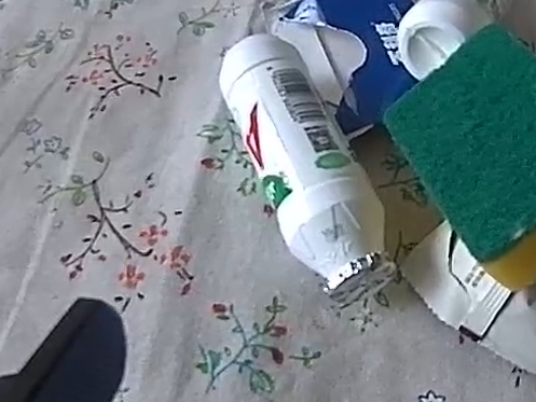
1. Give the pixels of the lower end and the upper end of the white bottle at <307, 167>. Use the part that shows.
<372, 295> and <244, 38>
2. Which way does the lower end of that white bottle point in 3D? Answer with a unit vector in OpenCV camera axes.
[0.36, 0.80, -0.47]
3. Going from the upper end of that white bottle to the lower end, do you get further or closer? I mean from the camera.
closer
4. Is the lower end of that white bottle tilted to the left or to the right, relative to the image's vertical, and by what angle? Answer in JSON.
{"direction": "right", "degrees": 26}
